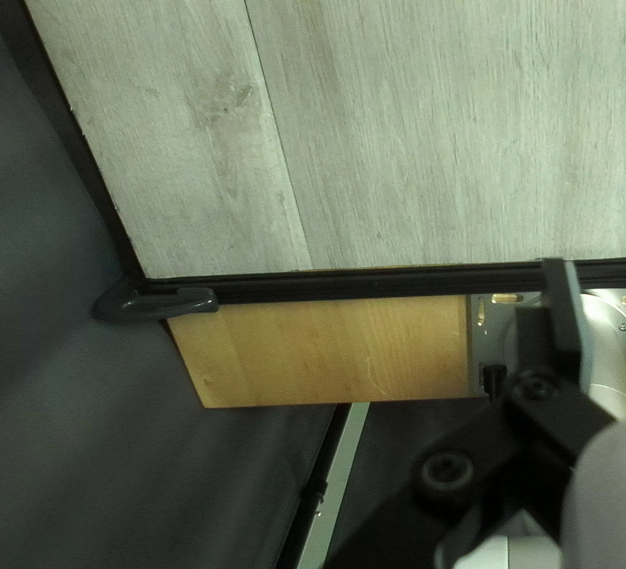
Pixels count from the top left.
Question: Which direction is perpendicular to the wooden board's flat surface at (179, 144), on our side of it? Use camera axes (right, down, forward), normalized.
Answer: [-0.29, 0.50, -0.82]

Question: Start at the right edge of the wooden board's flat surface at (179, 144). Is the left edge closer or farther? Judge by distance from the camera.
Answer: Farther

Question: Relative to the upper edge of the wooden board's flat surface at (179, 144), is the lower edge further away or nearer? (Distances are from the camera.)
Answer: Further away

